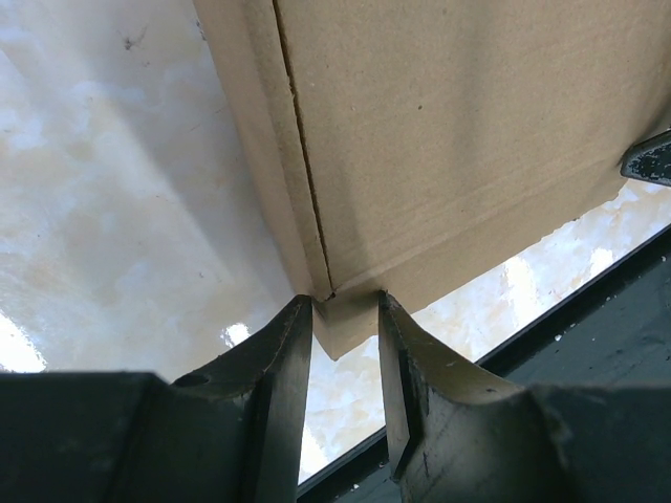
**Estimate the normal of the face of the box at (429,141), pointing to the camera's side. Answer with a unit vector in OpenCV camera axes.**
x=0.48, y=0.57, z=-0.67

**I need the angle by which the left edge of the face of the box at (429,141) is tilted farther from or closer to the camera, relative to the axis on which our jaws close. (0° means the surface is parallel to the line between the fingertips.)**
30 degrees closer to the camera

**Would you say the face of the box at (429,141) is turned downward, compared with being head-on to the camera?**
Yes

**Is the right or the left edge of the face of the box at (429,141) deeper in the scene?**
The right edge

